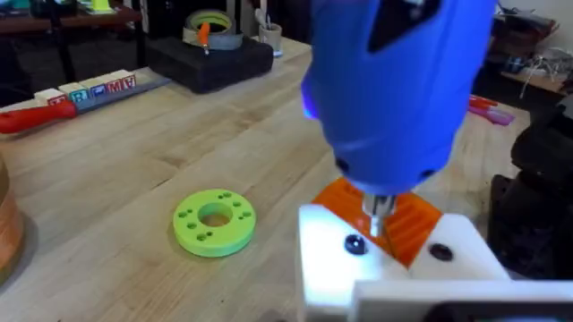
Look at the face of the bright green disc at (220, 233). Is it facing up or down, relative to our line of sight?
Up.

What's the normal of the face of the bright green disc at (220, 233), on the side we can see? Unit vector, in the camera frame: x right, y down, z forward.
(0.14, -0.80, -0.58)

